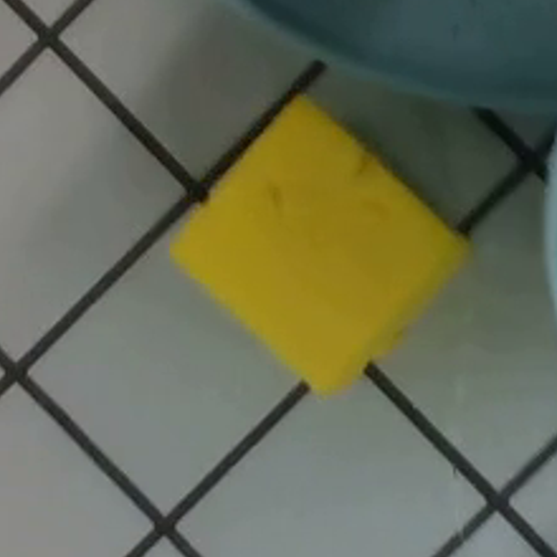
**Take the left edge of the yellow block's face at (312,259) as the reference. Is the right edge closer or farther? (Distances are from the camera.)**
Closer

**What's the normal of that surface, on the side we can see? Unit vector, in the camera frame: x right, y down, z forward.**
[-0.23, -0.02, -0.97]

